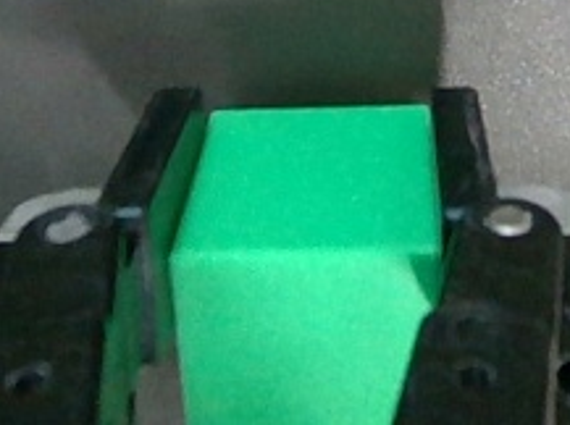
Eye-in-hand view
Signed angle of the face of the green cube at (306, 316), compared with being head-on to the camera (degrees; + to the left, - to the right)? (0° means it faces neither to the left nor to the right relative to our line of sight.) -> 6
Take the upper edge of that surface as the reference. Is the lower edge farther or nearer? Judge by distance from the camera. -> farther
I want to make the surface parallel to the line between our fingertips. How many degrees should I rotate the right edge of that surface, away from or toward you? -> turn it 1° away from me
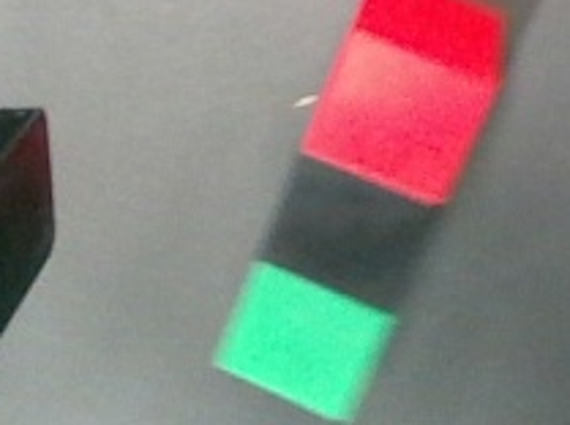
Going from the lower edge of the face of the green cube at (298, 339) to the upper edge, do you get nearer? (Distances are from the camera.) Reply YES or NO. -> YES
